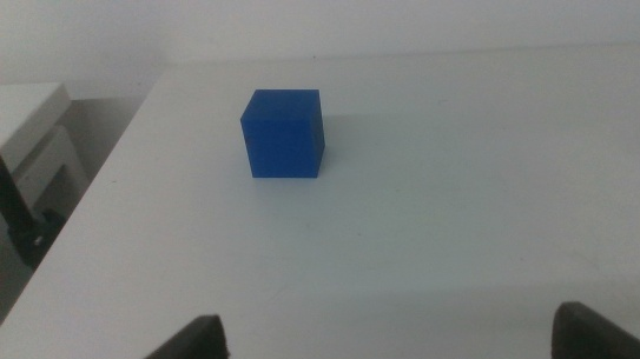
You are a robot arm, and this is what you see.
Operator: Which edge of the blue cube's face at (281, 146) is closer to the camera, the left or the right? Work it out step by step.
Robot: Normal (right, down, forward): x=-0.10, y=0.65, z=-0.75
Result: right
